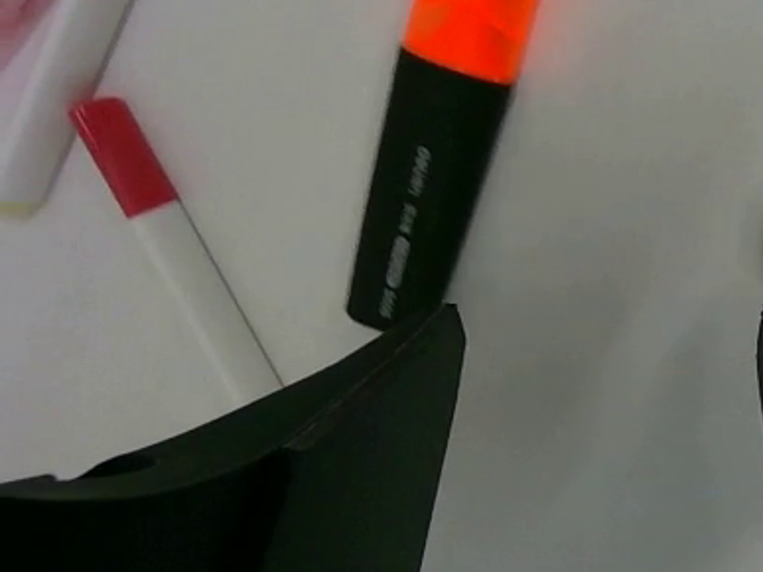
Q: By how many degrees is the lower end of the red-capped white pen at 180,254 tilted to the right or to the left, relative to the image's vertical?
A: 29° right
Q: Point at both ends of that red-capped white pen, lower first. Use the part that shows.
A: 259,398 and 94,99
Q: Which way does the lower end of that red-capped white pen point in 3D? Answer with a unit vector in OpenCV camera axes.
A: (0.40, 0.88, 0.25)
